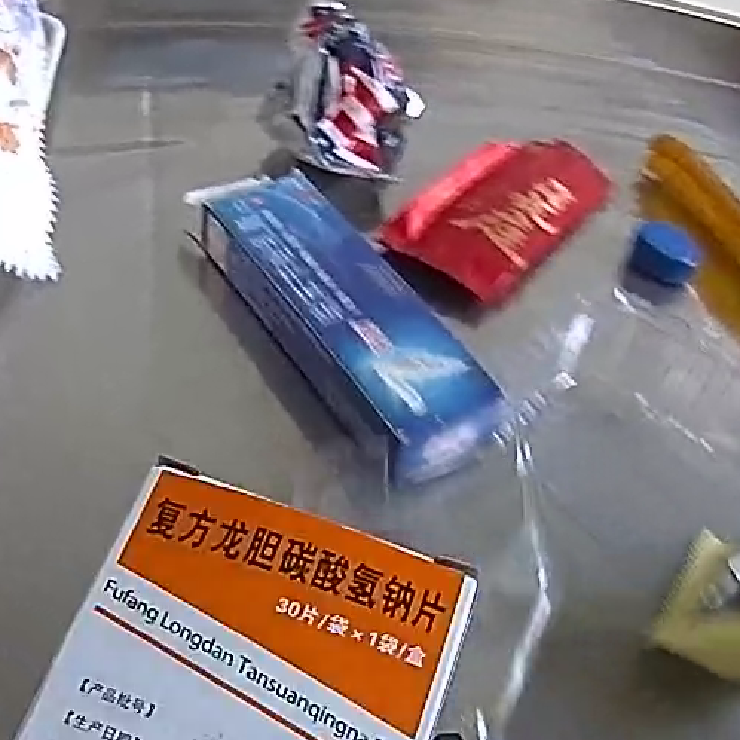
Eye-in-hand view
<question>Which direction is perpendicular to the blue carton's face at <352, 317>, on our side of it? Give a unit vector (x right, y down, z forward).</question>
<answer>(0.08, -0.70, -0.71)</answer>
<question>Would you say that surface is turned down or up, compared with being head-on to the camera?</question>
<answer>up</answer>
